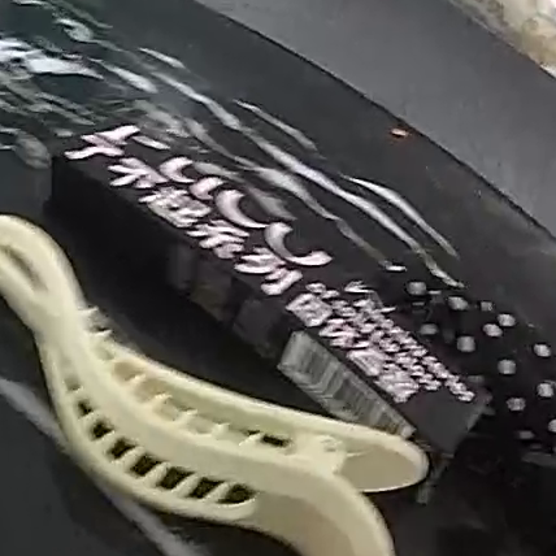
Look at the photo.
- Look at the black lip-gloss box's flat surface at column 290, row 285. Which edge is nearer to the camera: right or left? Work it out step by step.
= Normal (right, down, forward): [0.31, -0.73, -0.61]
Result: left
